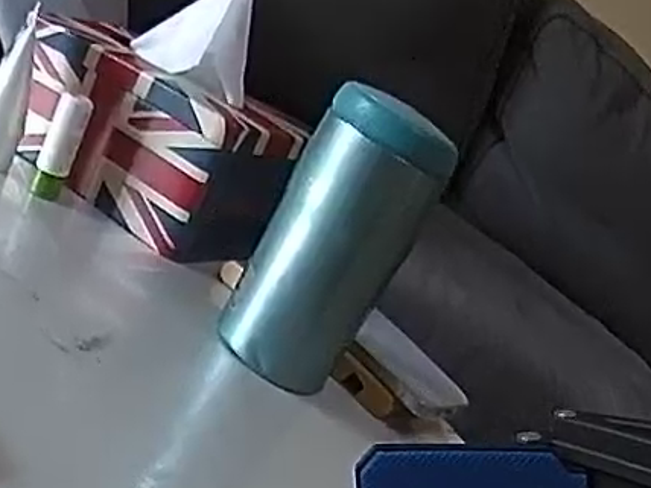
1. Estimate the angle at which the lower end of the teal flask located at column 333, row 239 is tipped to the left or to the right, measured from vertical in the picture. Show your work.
Ends: lower column 254, row 375; upper column 406, row 103
Result: To the left by 29°.
